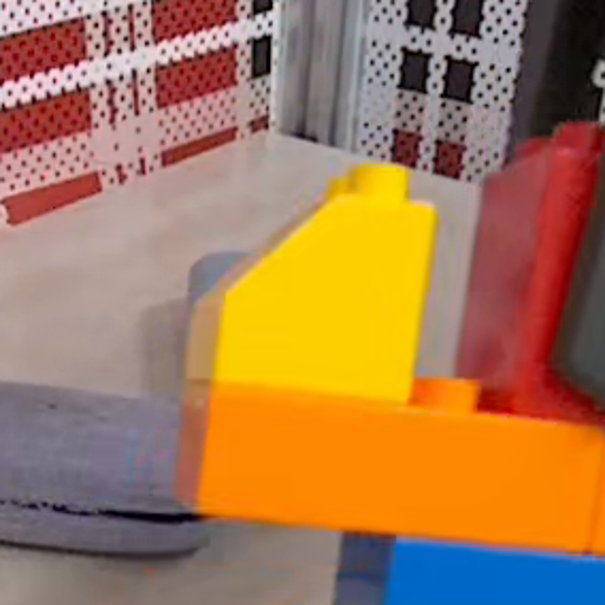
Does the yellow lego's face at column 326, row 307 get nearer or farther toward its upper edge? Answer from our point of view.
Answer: Farther
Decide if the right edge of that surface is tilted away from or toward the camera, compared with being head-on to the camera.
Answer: Away
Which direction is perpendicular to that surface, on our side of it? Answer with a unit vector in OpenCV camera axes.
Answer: (0.22, -0.20, -0.95)
